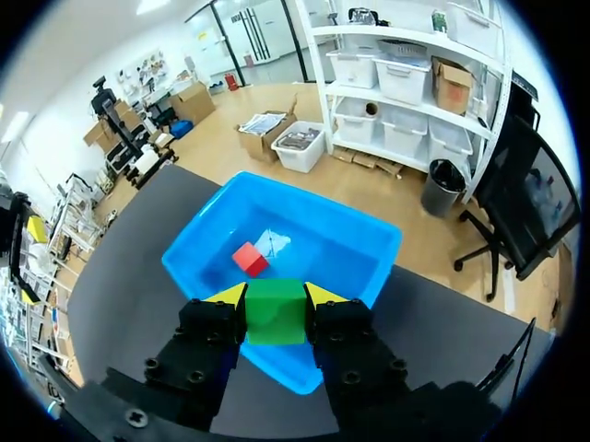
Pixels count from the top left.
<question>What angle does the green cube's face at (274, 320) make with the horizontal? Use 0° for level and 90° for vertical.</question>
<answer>37 degrees.</answer>
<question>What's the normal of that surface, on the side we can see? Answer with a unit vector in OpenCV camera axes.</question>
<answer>[0.10, -0.02, -0.99]</answer>
